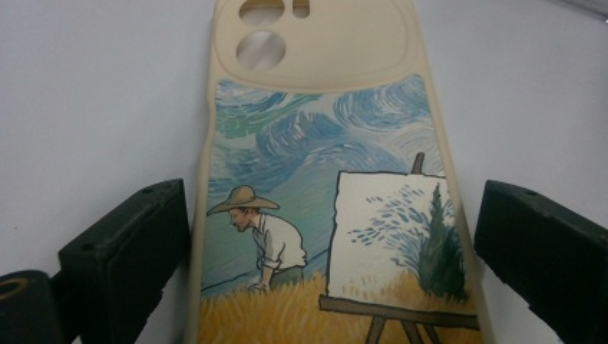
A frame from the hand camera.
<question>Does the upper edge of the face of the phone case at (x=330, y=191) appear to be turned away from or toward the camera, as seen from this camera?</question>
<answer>Away from the camera</answer>
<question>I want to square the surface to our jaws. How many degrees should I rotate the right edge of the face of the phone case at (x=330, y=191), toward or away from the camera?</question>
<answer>Turn it 1° toward the camera</answer>
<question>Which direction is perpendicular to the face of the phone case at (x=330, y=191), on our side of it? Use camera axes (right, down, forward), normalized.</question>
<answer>[0.01, -0.40, -0.92]</answer>
